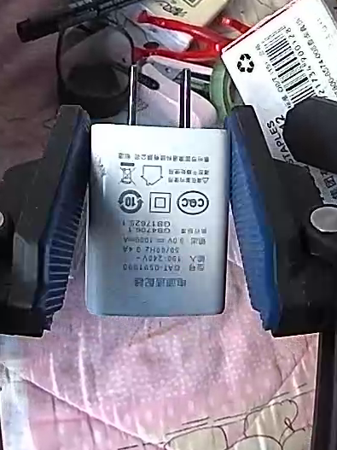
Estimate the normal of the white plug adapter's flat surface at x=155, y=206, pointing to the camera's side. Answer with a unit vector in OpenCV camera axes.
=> (0.19, 0.36, -0.92)
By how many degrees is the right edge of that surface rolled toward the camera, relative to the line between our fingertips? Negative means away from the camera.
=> -9
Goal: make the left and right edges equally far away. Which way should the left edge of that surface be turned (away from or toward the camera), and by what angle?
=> turn it 10° away from the camera
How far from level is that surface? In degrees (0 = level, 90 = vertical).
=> 37°
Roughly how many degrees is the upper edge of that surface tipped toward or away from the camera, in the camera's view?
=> 19° toward the camera
